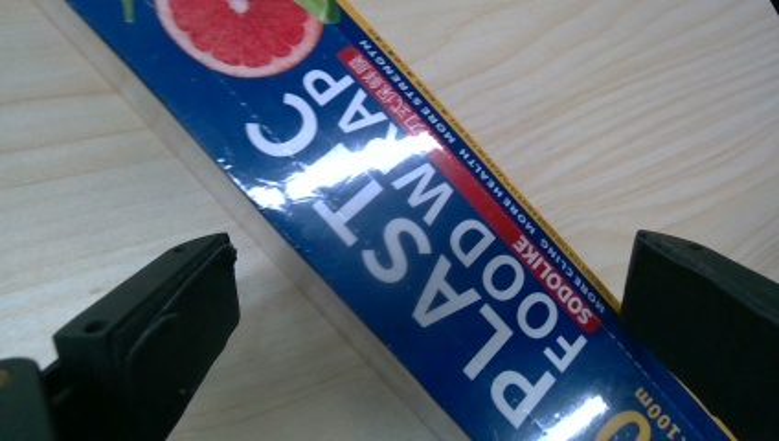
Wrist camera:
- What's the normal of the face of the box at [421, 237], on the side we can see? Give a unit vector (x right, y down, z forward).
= (0.24, -0.20, -0.95)
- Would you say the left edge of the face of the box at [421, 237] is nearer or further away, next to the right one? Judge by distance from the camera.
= nearer
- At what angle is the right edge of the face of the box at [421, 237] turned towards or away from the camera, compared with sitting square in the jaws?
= 14° away from the camera
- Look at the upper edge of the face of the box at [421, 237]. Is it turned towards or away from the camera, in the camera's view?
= away from the camera
